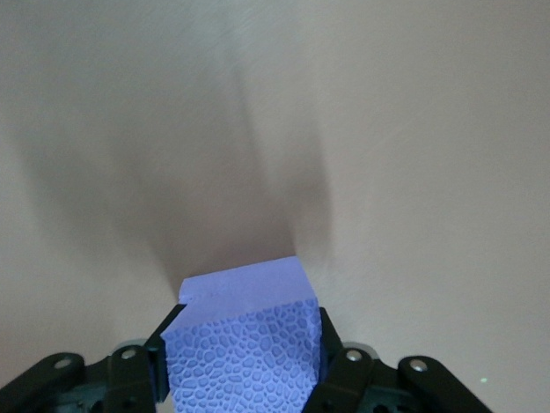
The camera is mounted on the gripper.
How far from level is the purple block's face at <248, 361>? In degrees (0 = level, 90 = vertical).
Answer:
5°
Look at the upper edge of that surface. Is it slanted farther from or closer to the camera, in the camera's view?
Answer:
Closer to the camera
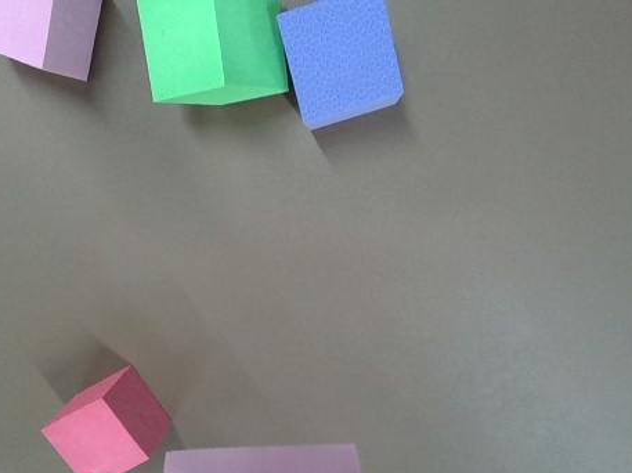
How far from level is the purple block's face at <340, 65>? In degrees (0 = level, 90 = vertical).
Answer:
2°
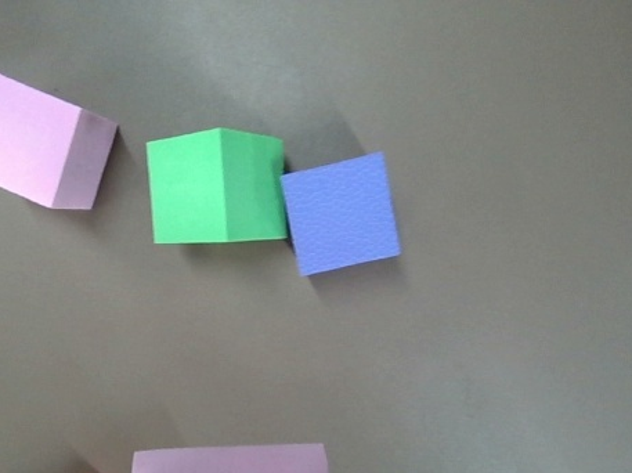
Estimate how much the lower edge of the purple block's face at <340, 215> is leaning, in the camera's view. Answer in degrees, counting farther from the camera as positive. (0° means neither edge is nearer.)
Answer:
0
